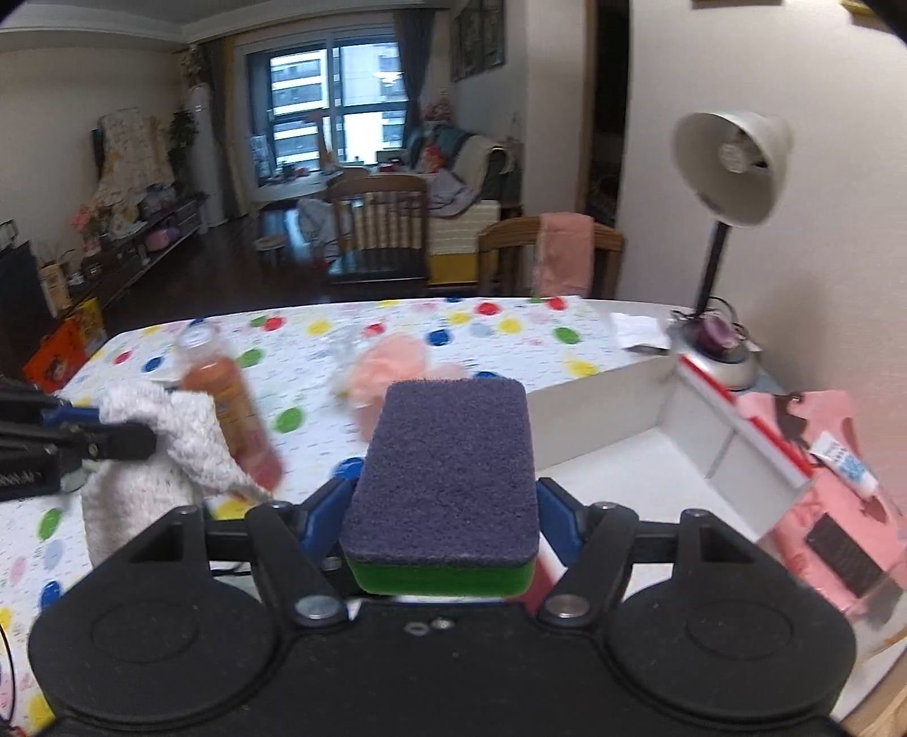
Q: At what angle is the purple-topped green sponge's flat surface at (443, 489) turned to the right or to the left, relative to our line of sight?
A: to the left by 6 degrees
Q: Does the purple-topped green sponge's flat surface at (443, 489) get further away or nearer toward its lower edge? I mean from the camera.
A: nearer
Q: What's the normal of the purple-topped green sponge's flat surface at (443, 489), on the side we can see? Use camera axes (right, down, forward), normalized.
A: [-0.07, -0.85, -0.53]
